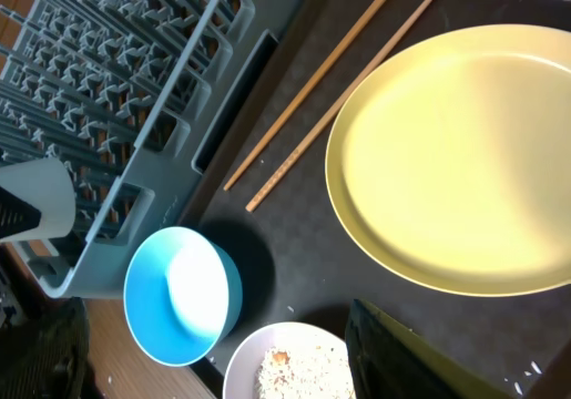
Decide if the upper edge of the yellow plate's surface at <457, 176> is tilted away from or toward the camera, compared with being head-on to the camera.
Away
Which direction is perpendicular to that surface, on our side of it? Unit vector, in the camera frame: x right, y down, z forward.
[-0.38, -0.16, -0.91]
